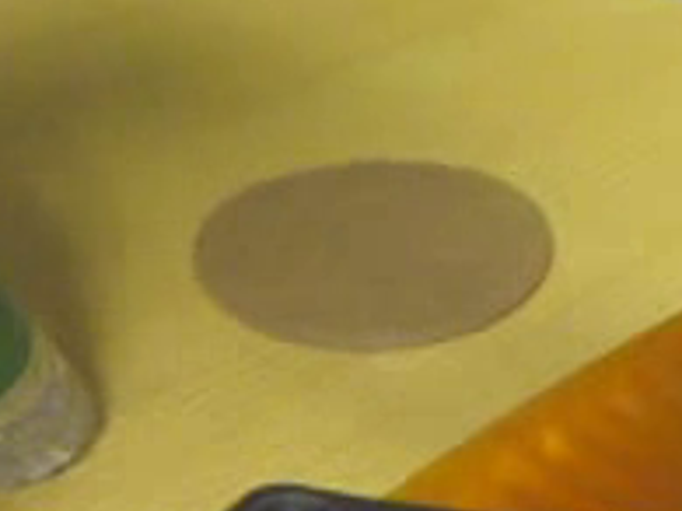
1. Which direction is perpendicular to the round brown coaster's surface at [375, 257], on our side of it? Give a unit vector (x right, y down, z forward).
[-0.19, -0.79, -0.59]
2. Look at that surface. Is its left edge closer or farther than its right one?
farther
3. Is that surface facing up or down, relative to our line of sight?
up
